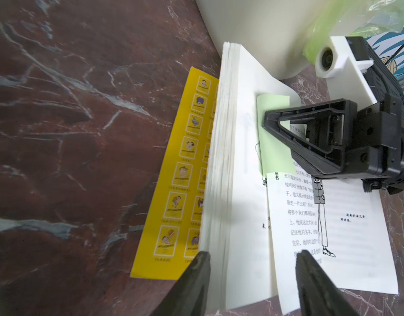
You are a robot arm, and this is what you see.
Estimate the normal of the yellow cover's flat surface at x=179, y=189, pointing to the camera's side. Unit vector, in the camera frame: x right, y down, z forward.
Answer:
(0.36, -0.28, -0.89)
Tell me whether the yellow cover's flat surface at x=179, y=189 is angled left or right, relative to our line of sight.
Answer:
Right.
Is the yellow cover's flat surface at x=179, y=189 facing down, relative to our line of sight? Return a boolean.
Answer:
False
